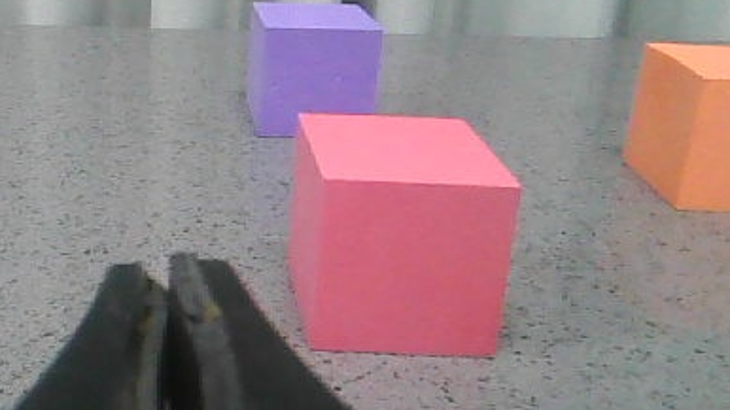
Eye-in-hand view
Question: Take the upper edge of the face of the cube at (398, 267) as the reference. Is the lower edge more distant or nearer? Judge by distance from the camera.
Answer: More distant.

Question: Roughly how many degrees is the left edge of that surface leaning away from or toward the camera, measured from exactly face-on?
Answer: 11° toward the camera.

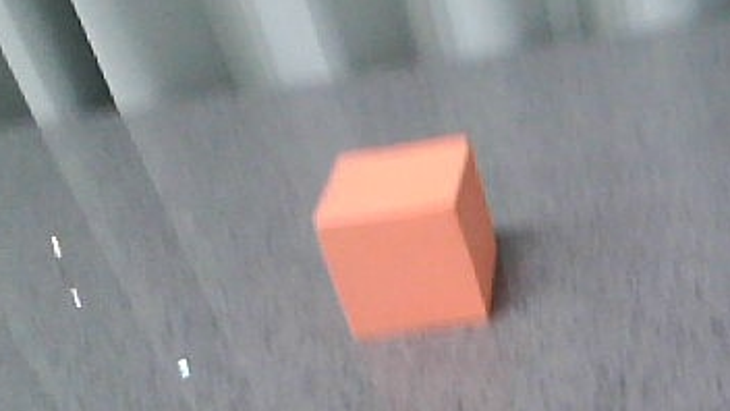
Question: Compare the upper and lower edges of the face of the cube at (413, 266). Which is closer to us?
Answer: The upper edge.

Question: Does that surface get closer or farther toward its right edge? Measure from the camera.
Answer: Closer.

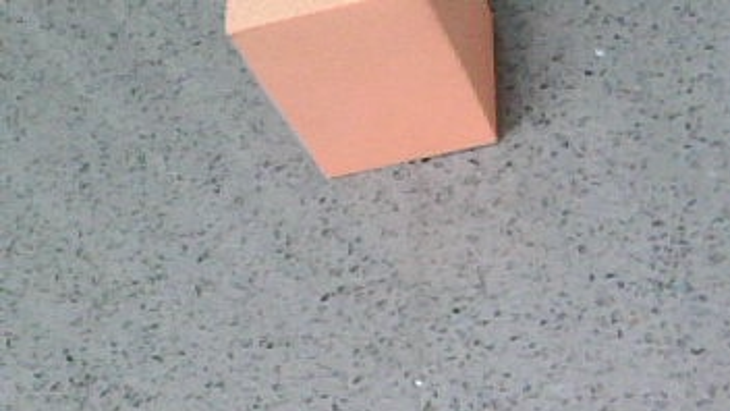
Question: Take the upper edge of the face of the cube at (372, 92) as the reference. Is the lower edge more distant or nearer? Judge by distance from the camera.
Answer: More distant.

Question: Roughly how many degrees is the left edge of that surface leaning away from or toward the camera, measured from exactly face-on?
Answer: 3° away from the camera.

